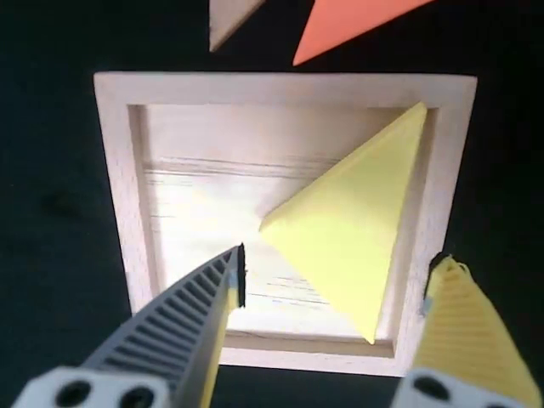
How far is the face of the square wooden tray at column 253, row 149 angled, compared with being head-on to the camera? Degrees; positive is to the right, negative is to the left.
-8

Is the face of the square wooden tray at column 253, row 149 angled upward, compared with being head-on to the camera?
nope

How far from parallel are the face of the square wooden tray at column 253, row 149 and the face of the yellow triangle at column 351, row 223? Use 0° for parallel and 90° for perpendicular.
0 degrees

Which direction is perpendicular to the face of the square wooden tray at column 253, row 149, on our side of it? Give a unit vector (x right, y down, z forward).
[-0.09, 0.39, -0.92]

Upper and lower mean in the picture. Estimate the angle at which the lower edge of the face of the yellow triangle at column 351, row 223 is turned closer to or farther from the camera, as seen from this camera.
26 degrees farther from the camera

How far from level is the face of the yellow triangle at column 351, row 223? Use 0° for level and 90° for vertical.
0 degrees

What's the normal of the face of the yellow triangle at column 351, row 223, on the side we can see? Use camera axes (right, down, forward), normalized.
[-0.10, 0.39, -0.92]

